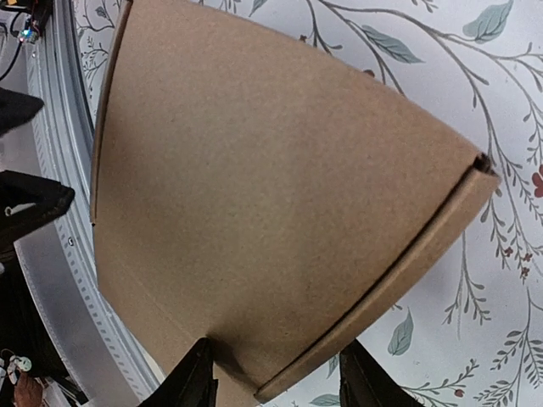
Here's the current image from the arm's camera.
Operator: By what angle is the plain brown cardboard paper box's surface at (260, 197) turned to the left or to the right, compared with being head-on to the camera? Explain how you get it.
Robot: Normal (right, down, forward): [-0.49, 0.26, -0.83]
Result: 33° to the left
